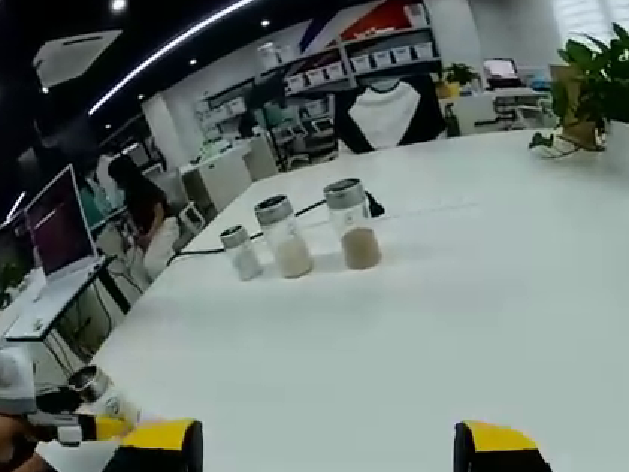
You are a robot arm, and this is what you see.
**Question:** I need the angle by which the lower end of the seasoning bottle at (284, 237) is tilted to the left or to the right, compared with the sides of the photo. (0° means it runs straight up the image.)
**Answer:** 21° to the right

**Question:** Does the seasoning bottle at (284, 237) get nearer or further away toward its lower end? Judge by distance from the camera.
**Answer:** further away

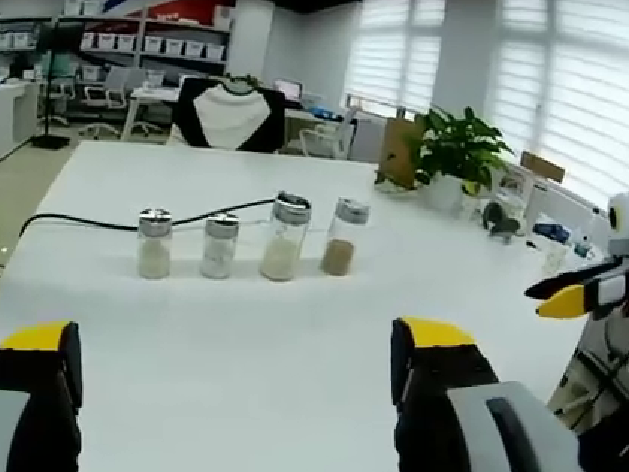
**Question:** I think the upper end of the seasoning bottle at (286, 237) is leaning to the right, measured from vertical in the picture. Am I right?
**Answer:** yes

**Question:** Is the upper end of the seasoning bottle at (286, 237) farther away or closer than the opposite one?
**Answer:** closer

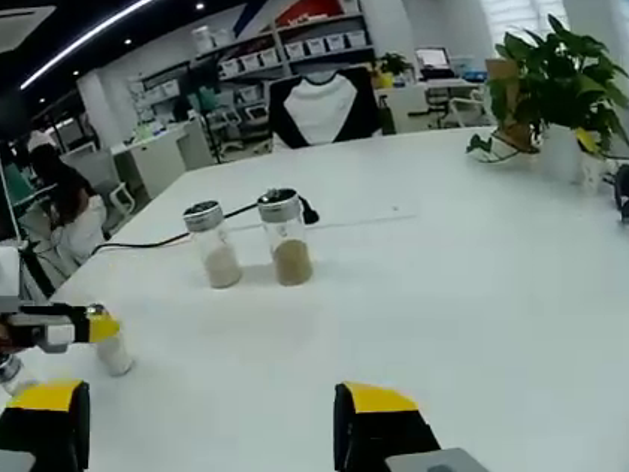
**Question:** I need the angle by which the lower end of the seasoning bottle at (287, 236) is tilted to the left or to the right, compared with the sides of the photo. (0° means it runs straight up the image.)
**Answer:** 13° to the right

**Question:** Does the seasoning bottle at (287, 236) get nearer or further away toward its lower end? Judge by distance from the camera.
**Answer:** further away

